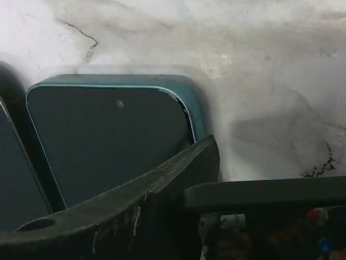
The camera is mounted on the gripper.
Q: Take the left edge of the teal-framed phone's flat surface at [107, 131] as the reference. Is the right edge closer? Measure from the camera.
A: yes
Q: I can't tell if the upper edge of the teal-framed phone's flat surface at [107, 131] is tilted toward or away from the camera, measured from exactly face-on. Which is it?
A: toward
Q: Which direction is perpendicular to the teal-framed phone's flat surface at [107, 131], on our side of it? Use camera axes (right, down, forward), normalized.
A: (-0.46, 0.47, -0.75)
